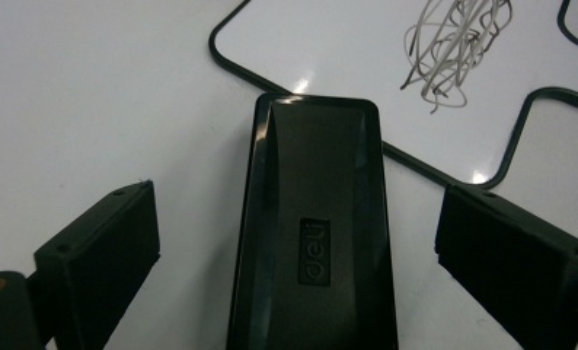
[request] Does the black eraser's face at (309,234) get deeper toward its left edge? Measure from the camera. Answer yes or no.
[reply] No
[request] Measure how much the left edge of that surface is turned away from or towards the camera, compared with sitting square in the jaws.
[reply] 1 deg towards
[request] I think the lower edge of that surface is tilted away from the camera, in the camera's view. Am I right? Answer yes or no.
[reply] No
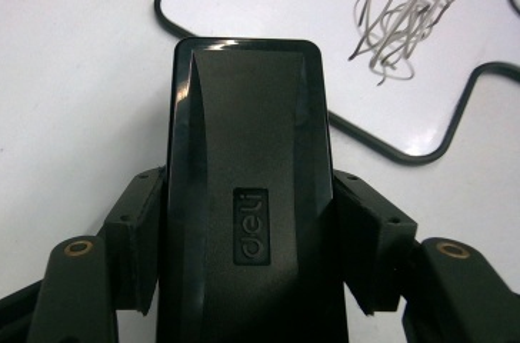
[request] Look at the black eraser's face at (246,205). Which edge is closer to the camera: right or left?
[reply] Left
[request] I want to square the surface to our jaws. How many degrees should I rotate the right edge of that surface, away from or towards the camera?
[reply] Turn it 3 deg towards the camera
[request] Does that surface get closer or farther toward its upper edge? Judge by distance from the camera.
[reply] Farther
